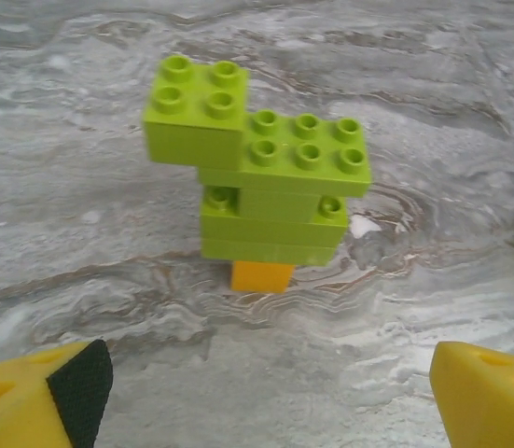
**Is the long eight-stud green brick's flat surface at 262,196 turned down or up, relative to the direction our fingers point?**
down

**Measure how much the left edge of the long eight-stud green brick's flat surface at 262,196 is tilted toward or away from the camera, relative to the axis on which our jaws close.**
1° away

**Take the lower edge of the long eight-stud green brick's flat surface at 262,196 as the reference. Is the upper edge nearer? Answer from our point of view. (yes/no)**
yes

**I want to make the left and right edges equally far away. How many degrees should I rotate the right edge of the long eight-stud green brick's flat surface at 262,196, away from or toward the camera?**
turn it 2° away from the camera

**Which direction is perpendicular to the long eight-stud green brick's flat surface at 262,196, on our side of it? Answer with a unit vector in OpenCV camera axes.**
x=-0.03, y=0.83, z=-0.56

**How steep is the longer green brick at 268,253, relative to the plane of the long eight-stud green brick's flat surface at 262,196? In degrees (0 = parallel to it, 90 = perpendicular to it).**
0°

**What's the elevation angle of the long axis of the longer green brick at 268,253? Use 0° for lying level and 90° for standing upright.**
1°

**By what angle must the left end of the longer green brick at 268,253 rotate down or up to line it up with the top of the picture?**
turn it 4° down

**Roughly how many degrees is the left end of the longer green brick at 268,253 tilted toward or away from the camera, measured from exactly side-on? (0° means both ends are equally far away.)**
5° toward

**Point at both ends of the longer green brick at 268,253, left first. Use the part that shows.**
201,248 and 335,257

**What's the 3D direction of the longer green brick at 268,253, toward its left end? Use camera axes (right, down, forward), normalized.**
x=-1.00, y=-0.07, z=-0.05

